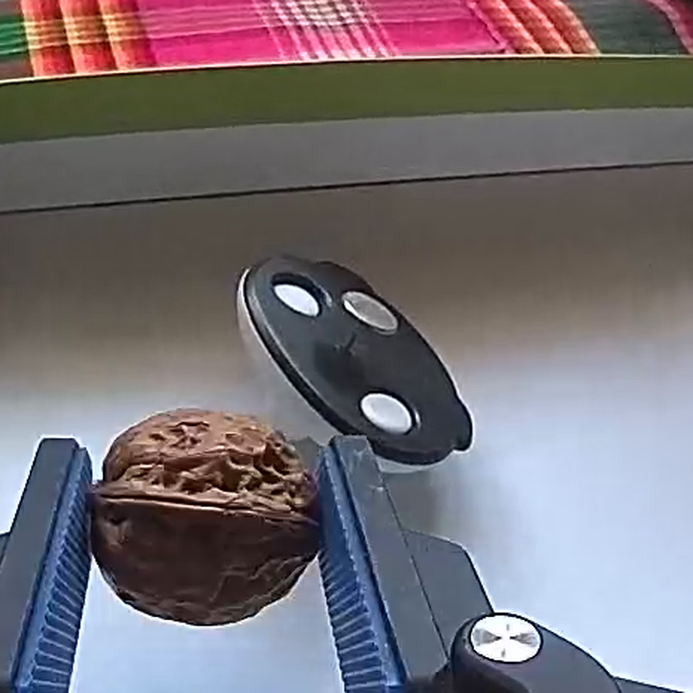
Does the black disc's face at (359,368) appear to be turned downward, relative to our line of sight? no
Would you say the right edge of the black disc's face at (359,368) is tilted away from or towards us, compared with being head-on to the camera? away
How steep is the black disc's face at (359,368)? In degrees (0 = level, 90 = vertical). 21 degrees
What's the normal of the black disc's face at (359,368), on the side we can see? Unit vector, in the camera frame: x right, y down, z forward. (0.48, -0.64, -0.60)
